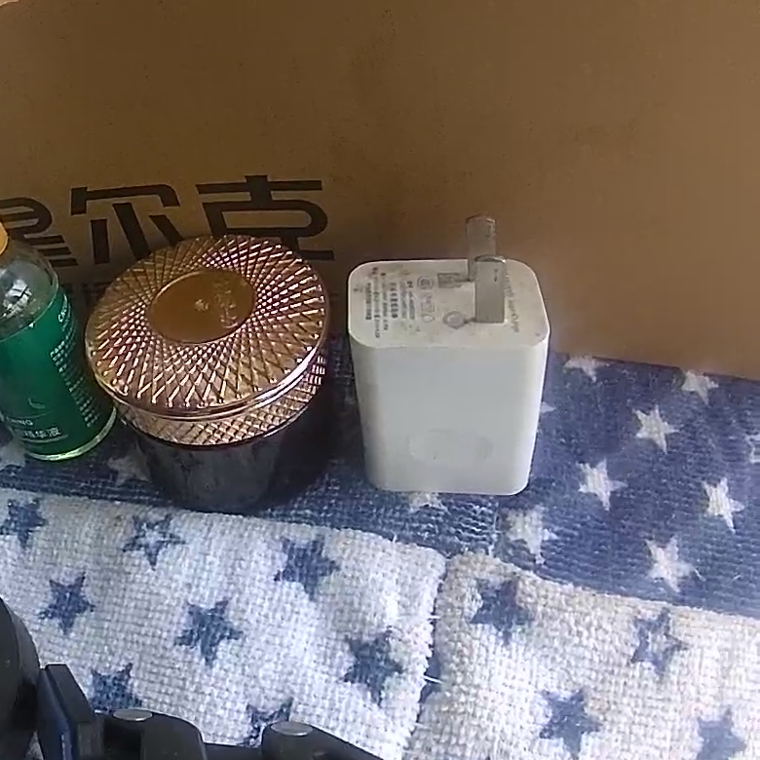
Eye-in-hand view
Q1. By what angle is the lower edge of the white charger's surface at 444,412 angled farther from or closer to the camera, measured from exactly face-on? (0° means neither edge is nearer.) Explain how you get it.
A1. Normal (right, down, forward): (-0.01, 0.71, -0.70)
Result: 48° farther

